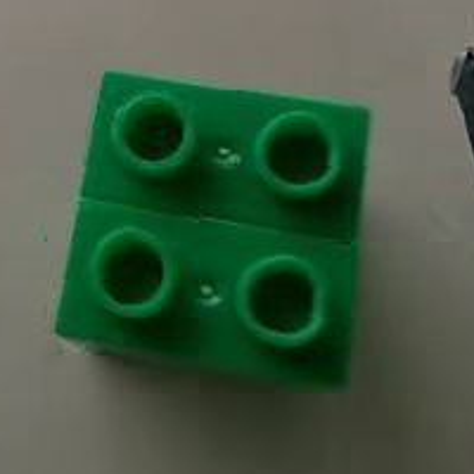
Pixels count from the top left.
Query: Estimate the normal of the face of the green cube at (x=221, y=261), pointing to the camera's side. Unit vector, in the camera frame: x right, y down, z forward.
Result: (-0.01, -0.17, -0.99)
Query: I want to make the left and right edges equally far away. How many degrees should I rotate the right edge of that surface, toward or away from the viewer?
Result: Turn it away from the viewer by 2°
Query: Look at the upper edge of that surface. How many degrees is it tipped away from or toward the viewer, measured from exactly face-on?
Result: Away from the viewer by 8°
